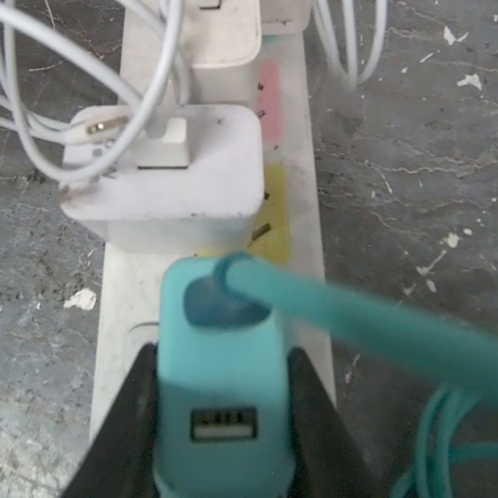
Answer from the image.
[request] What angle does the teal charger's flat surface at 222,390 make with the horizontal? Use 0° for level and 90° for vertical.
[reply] 2°
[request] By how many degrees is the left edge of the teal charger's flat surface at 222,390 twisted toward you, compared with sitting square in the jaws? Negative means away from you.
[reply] -2
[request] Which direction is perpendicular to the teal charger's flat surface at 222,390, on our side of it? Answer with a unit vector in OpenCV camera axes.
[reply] x=0.02, y=-0.08, z=-1.00
